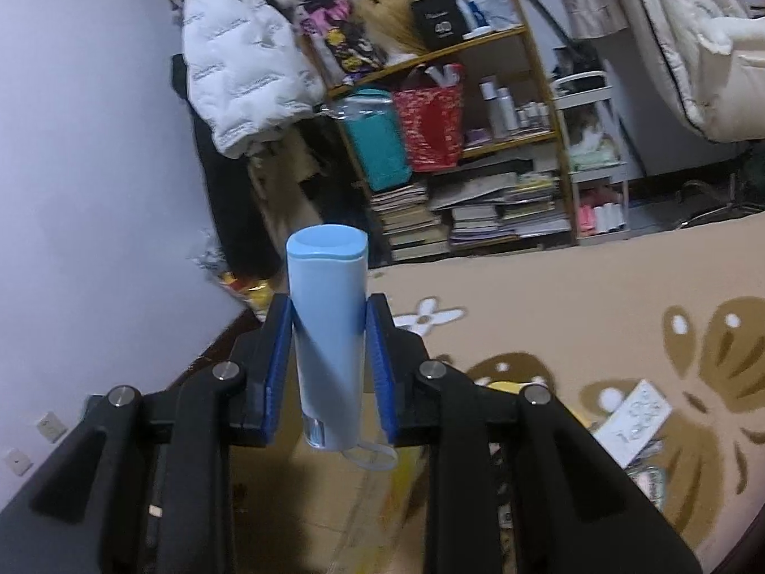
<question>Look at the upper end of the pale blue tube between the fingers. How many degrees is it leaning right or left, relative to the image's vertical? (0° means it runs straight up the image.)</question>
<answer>left by 1 degree</answer>
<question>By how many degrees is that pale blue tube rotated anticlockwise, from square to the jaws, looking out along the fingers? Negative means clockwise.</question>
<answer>1</answer>
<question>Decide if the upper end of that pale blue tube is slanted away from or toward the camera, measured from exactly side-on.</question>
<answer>toward</answer>
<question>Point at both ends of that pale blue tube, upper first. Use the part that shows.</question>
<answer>x=329, y=224 and x=331, y=451</answer>
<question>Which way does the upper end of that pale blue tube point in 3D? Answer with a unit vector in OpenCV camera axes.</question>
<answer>[0.03, -0.94, -0.33]</answer>
